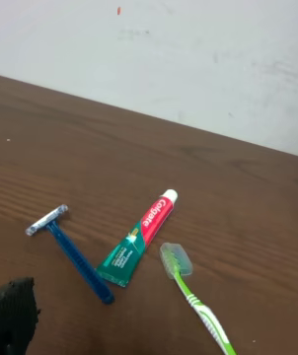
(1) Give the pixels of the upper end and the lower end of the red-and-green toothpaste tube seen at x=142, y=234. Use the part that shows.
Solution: x=174, y=191 and x=107, y=281
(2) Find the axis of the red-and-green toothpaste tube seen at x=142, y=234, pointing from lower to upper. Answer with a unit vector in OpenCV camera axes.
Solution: (0.47, -0.53, 0.70)
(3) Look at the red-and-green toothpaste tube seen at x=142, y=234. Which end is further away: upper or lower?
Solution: upper
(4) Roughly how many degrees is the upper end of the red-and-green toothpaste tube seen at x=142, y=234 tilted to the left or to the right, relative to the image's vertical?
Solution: right by 37°
